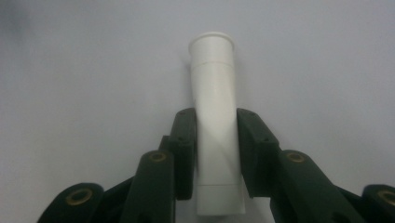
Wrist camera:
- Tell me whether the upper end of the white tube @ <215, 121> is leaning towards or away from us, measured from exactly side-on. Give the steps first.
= Ends: upper <208, 32>; lower <222, 215>
Axis, lower to upper (right, down, forward): x=-0.05, y=-0.96, z=0.27
Result: Away.
